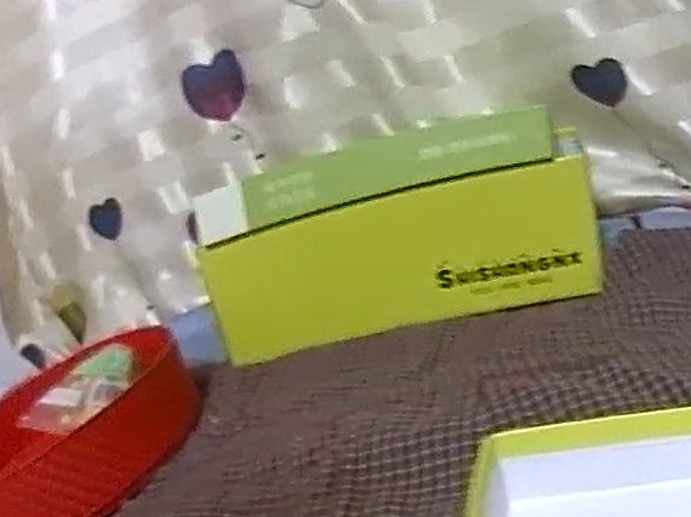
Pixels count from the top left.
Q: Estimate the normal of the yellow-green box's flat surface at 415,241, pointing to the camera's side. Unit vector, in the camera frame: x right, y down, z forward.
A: (-0.22, 0.30, -0.93)
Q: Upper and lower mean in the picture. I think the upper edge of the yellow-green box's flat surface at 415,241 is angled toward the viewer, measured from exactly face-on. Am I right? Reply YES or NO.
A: YES
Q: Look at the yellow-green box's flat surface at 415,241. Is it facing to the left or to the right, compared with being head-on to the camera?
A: left
